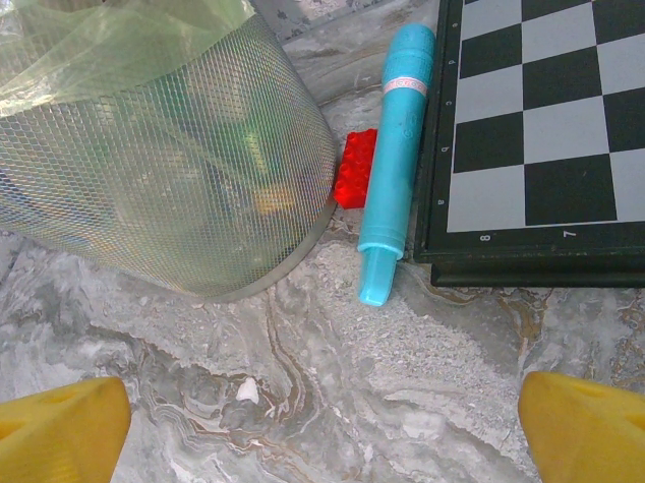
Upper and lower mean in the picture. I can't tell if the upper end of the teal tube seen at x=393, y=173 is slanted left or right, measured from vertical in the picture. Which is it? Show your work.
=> Ends: upper x=414, y=23; lower x=373, y=305
Result: Right
